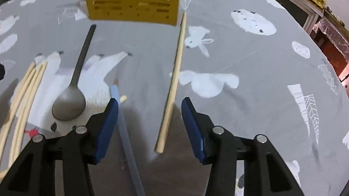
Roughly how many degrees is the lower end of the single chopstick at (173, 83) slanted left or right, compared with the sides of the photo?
left by 11°
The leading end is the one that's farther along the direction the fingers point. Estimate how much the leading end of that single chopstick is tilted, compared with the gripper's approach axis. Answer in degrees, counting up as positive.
31
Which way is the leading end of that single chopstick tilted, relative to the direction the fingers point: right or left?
right
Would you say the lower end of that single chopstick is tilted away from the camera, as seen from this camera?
no
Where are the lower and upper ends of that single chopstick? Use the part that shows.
(158, 153) and (185, 11)
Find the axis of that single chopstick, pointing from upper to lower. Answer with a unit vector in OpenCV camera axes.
x=-0.15, y=0.85, z=-0.51
